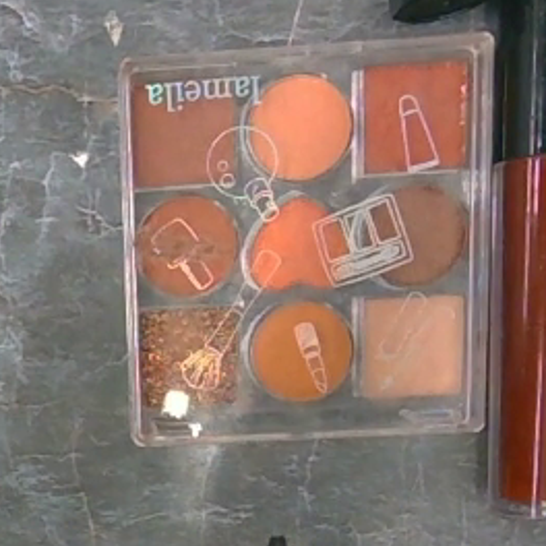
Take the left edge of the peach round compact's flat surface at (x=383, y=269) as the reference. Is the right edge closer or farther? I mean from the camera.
Farther

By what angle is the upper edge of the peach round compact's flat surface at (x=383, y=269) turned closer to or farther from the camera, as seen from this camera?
Closer to the camera by 1°

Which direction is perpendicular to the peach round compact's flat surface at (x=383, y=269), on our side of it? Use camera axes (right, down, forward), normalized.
[0.23, 0.02, -0.97]

